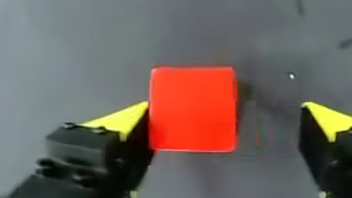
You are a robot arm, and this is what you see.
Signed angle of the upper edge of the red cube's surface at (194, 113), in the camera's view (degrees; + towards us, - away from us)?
-1

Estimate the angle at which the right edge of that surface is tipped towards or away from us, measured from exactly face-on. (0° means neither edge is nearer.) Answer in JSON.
{"direction": "towards", "degrees": 10}

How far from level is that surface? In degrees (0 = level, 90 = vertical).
1 deg

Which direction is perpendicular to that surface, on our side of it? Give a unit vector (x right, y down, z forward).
(-0.24, -0.08, -0.97)

